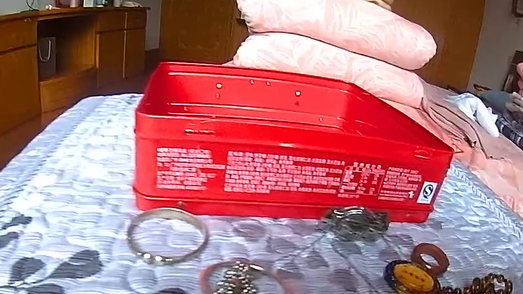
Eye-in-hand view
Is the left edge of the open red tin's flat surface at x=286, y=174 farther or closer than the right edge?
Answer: closer
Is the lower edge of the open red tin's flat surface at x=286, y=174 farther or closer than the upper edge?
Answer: farther
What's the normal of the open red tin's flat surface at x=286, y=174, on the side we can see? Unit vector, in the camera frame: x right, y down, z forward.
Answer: [0.18, 0.38, -0.91]
